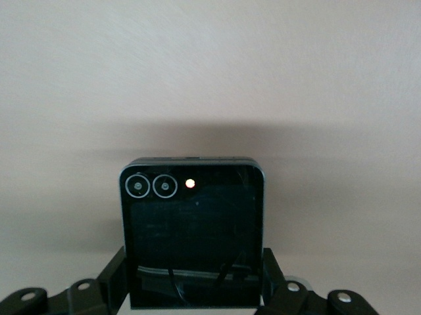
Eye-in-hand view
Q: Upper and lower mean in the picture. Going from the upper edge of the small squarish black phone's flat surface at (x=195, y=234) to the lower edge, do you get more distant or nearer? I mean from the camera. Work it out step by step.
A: Normal (right, down, forward): [0.01, 0.16, -0.99]
Result: more distant
